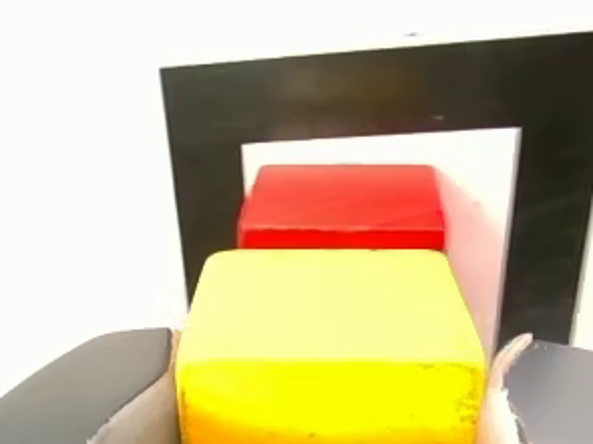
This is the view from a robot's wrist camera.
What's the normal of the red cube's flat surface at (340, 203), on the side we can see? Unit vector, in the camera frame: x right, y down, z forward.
(0.00, -0.93, -0.36)
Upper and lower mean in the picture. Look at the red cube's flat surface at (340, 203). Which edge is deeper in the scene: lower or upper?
The upper edge.
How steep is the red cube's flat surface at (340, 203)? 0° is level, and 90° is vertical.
89 degrees.
